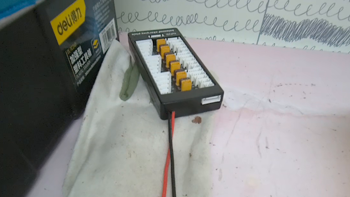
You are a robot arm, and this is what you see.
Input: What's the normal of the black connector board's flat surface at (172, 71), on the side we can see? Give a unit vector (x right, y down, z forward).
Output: x=0.05, y=-0.83, z=-0.56
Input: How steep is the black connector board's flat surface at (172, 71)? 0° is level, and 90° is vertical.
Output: 3 deg
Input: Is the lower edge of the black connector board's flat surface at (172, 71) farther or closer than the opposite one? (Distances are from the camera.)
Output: Closer
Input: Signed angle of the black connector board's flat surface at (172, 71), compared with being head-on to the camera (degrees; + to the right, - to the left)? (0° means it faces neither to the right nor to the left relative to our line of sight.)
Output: 6
